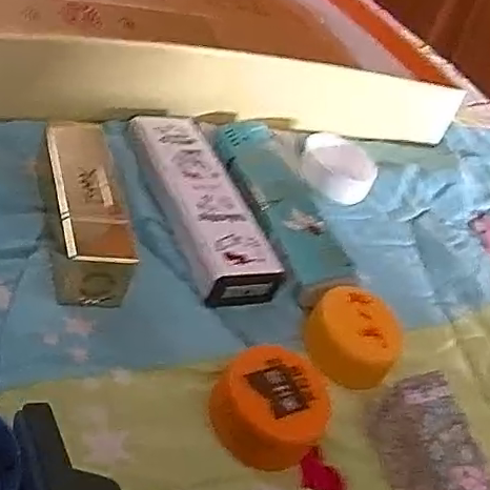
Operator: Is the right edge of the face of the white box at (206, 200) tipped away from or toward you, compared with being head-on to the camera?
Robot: away
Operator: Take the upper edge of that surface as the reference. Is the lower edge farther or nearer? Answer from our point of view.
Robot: nearer
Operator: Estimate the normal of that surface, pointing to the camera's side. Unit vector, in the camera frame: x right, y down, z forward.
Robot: x=0.37, y=-0.71, z=-0.61
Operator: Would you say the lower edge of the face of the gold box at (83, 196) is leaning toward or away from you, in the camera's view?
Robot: toward
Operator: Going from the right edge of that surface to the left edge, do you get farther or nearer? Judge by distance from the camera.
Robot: nearer
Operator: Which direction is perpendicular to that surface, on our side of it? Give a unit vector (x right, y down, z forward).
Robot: x=0.37, y=-0.69, z=-0.61
